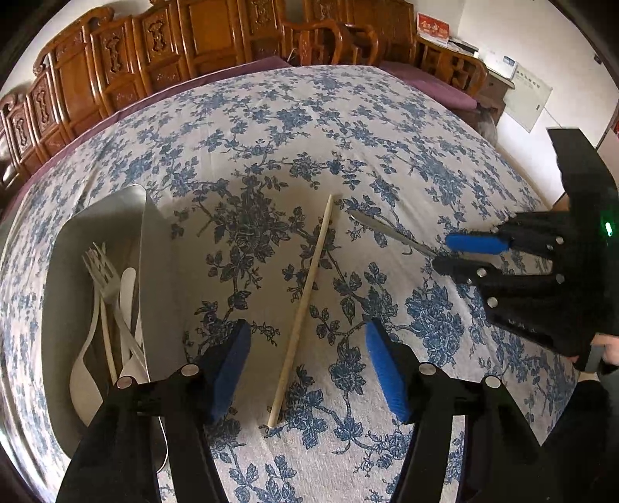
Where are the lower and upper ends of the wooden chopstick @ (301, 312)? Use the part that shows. (270, 427) and (332, 194)
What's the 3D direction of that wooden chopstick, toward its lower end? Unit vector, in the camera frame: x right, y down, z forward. [-0.24, 0.84, -0.49]
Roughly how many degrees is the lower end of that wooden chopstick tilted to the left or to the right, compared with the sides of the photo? 15° left
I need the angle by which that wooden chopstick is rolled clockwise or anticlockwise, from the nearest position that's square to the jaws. 18° clockwise
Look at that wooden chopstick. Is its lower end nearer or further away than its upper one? Nearer
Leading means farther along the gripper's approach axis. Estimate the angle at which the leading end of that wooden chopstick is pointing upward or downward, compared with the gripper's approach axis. 48° up
